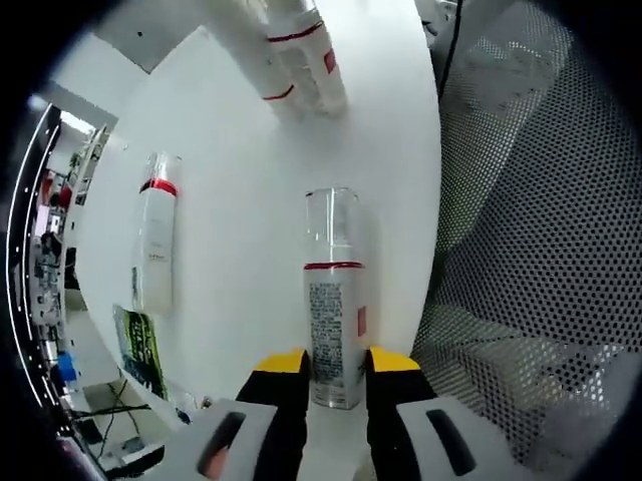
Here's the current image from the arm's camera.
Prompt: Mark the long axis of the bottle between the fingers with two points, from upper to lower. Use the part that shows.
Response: (330, 188) and (338, 408)

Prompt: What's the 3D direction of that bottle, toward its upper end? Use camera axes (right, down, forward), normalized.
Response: x=-0.03, y=-0.99, z=0.15

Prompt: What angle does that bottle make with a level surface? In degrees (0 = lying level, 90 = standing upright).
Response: 2°

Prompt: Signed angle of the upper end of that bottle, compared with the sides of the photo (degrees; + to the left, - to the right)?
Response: 2

